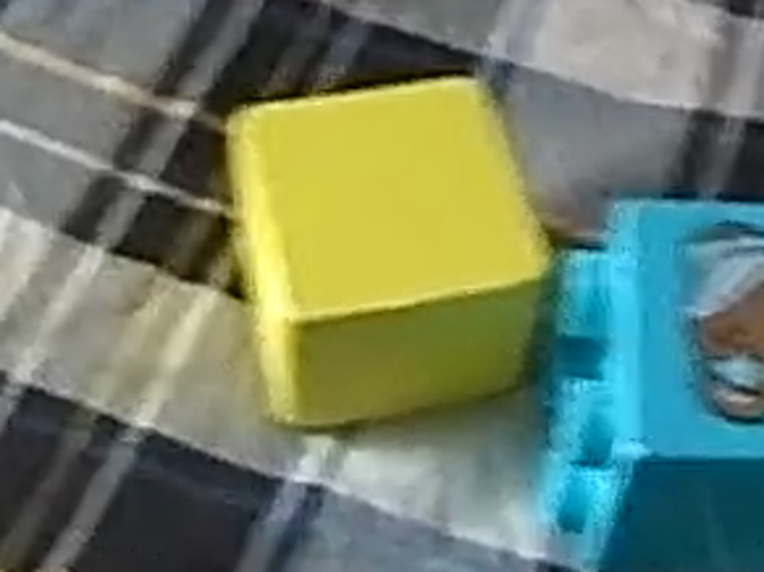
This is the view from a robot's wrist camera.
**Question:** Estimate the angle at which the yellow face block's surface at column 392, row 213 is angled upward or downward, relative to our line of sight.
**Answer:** 34° upward.

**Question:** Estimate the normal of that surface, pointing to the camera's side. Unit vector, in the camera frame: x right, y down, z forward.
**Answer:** [0.03, -0.52, -0.85]

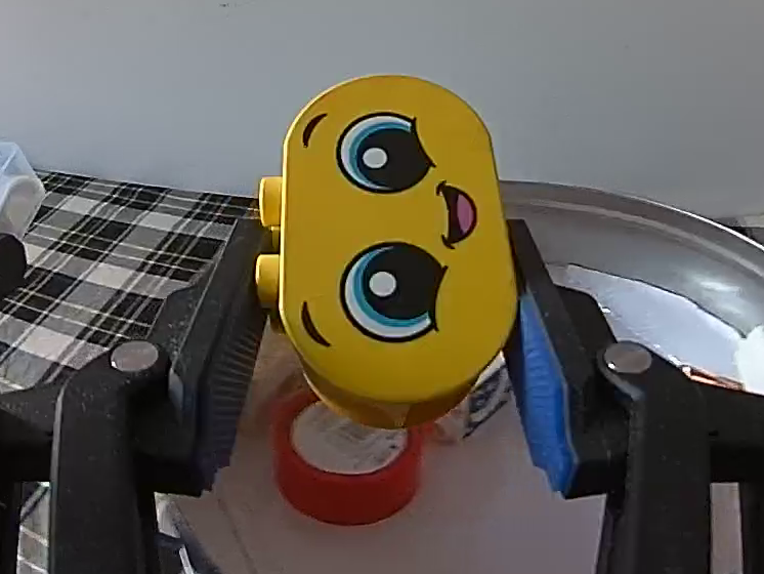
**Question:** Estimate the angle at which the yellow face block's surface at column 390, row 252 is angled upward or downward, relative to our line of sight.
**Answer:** 23° upward.

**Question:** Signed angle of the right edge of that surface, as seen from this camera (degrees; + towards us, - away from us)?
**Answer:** -3

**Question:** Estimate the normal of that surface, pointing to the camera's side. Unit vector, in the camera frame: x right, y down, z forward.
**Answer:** [0.04, -0.34, -0.94]

